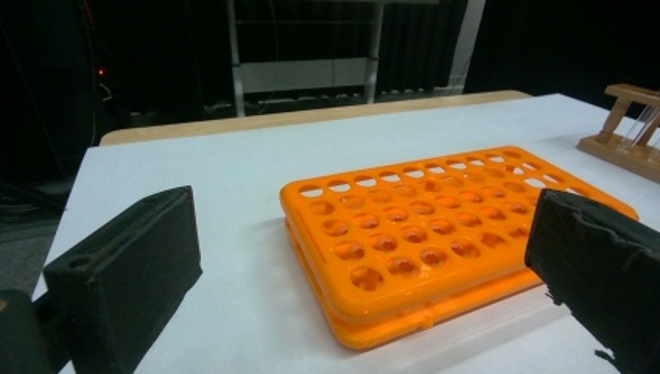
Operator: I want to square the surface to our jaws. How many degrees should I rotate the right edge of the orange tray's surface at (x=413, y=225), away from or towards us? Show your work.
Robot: Normal (right, down, forward): (0.05, -0.83, -0.55)
Line between the fingertips: (1.00, 0.00, 0.00)
Result: turn it 3 degrees towards us
